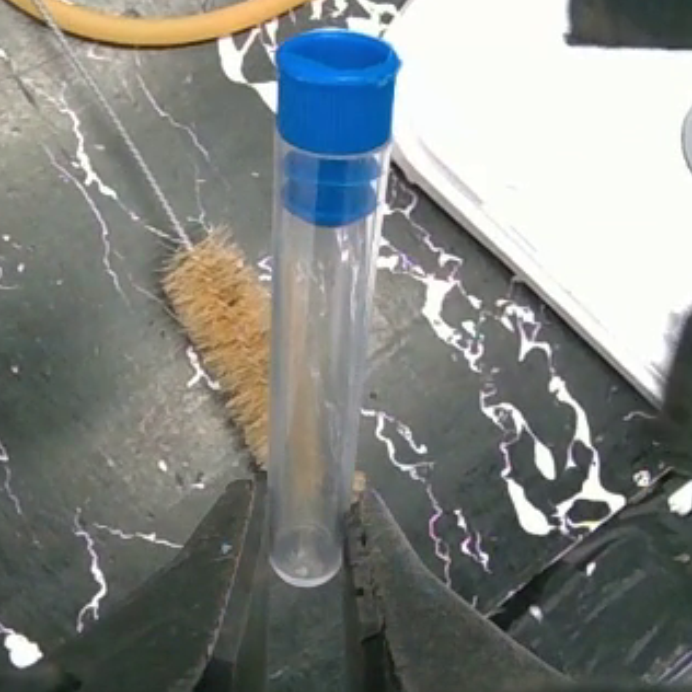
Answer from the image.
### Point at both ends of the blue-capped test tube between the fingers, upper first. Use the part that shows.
<335, 31> and <310, 586>

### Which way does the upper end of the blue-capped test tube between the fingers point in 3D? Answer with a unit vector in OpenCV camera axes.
x=0.05, y=-0.77, z=-0.64

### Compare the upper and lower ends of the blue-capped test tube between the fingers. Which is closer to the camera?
Upper

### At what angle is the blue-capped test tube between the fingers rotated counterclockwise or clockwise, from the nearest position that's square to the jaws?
2 degrees clockwise

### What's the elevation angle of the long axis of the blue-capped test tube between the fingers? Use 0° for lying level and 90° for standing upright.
32 degrees

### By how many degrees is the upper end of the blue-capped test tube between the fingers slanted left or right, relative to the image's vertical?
3 degrees right

